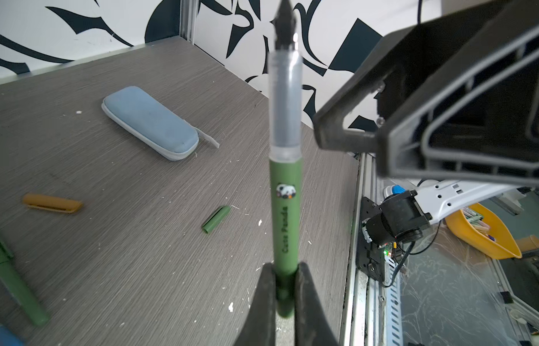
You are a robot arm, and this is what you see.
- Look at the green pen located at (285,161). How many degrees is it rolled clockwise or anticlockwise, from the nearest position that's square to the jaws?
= 0 degrees
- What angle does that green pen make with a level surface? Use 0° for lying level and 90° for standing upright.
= 53 degrees
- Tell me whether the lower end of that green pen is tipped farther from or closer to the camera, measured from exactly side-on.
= farther
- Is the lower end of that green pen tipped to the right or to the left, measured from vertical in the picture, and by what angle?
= 0 degrees
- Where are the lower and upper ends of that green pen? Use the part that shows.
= (285,317) and (286,0)
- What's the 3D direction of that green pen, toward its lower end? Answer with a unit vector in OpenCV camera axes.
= [0.03, 0.92, 0.39]
